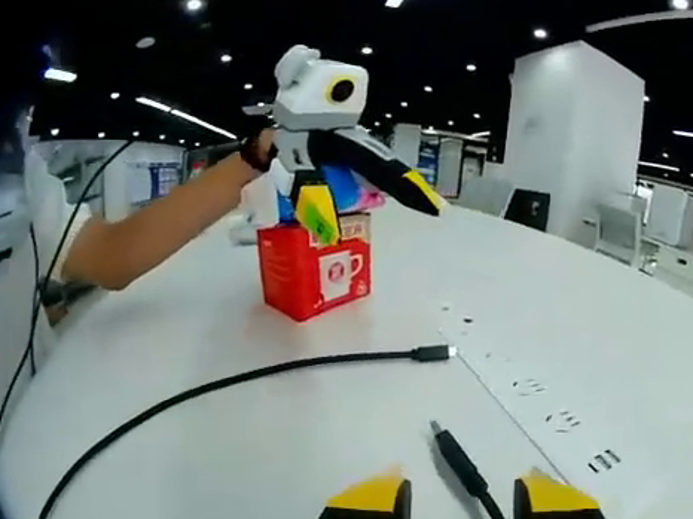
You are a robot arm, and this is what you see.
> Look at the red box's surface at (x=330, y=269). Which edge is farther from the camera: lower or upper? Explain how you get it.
Normal (right, down, forward): [0.64, 0.17, -0.75]
Result: Lower.
